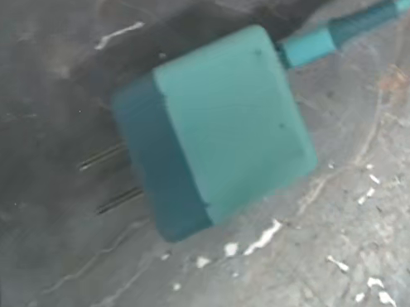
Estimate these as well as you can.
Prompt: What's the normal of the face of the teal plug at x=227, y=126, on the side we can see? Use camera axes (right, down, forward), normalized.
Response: x=0.09, y=0.18, z=-0.98

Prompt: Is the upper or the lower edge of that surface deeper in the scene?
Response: lower

